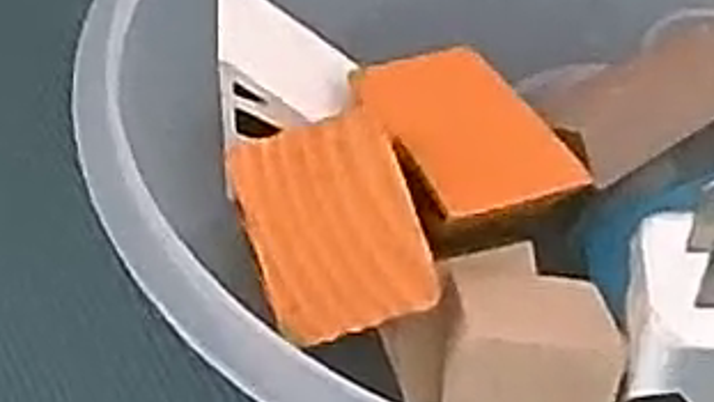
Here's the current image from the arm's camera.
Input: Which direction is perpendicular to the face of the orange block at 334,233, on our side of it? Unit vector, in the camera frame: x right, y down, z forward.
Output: [-0.03, -0.39, -0.92]
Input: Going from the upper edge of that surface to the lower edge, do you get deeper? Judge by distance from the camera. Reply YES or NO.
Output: NO
